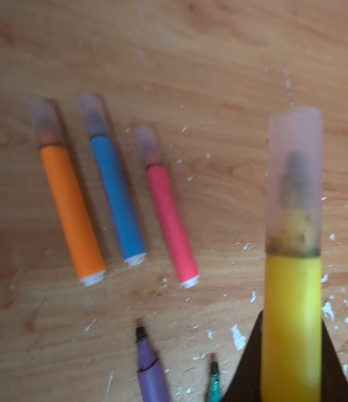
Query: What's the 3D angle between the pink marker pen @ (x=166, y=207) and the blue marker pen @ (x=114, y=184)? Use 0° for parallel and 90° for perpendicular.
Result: 3 degrees
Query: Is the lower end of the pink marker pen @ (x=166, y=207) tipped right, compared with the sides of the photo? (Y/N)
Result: Y
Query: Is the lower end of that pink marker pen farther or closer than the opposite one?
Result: closer
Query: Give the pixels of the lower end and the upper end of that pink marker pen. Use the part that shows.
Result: (x=191, y=286) and (x=140, y=124)
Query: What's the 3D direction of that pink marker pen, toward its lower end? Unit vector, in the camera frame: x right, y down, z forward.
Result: [0.29, 0.93, -0.25]
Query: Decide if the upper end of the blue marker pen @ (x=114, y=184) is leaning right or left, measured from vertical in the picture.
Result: left
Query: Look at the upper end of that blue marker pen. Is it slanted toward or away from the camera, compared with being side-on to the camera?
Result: away
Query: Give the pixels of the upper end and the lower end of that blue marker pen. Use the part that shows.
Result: (x=86, y=93) and (x=139, y=264)
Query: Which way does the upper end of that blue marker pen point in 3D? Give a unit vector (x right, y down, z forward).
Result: [-0.30, -0.93, 0.20]
